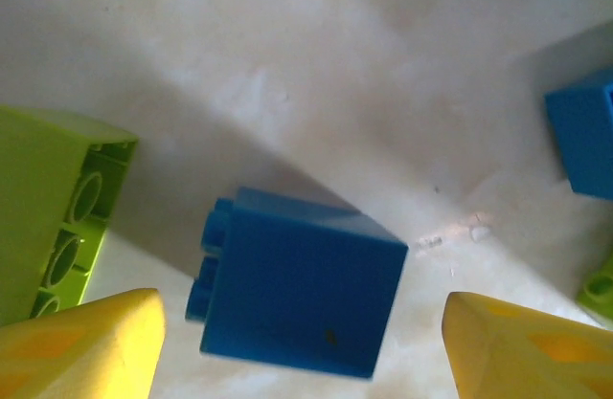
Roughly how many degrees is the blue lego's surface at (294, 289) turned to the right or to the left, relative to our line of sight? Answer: 7° to the right
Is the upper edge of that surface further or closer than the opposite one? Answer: Closer
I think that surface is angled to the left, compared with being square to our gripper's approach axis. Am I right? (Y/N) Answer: N
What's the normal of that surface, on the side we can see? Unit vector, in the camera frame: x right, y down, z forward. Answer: (0.14, 0.14, -0.98)
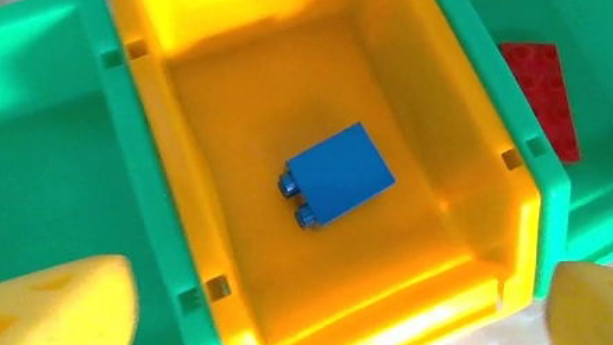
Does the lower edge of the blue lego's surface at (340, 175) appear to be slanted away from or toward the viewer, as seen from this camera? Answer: Toward the viewer
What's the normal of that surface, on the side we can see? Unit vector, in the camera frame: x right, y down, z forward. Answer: (0.07, -0.17, -0.98)
